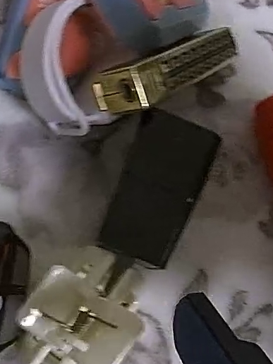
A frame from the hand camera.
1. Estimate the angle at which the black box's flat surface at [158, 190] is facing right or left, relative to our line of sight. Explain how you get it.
Normal (right, down, forward): [0.05, -0.17, -0.98]
Result: right by 6°
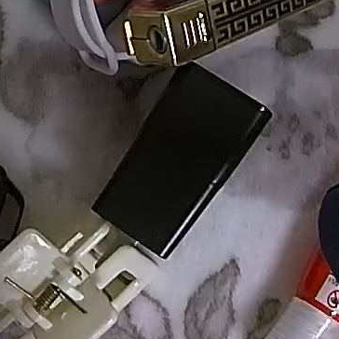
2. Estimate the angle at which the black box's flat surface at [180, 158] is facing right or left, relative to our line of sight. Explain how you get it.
Normal (right, down, forward): [-0.08, -0.01, -1.00]
Result: left by 3°
